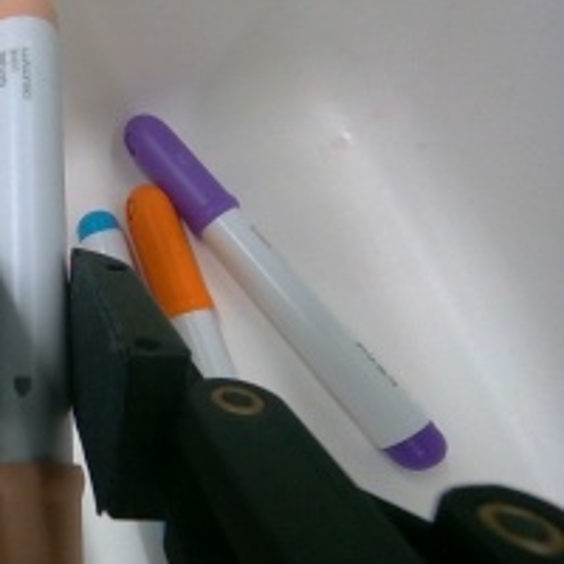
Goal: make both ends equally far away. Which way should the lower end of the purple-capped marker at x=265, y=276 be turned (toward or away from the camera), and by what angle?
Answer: Turn it away from the camera by 1°
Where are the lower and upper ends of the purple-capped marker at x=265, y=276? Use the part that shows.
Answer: x=430, y=466 and x=130, y=120
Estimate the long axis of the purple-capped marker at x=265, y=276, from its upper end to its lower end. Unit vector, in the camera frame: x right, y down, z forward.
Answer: x=0.61, y=0.79, z=0.00
